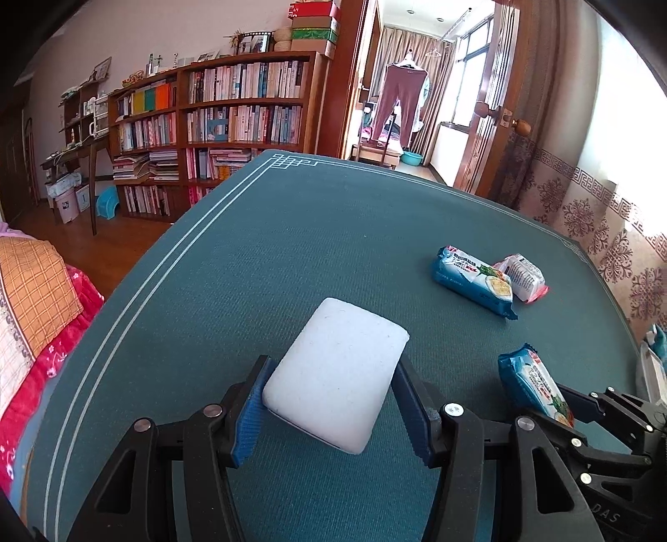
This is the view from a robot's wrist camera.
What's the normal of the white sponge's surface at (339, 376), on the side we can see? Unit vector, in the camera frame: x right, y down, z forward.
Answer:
[0.10, -0.67, -0.74]
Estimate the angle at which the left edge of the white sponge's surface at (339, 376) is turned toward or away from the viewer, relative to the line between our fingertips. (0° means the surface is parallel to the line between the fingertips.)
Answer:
Toward by 5 degrees.
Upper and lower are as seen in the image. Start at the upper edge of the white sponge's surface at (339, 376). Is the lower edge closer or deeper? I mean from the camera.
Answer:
Closer.
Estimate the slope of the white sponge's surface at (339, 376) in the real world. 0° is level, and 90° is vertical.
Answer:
7 degrees.
